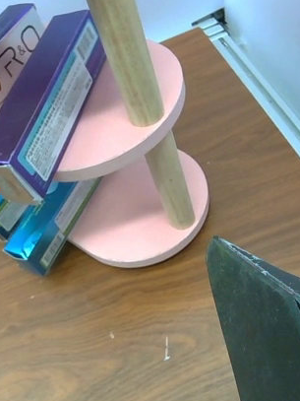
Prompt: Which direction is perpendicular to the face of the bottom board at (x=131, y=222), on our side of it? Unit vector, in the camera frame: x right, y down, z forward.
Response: (-0.24, -0.57, -0.79)

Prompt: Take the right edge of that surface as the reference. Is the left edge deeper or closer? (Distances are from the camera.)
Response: deeper

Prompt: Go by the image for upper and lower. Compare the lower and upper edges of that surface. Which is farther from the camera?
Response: the upper edge

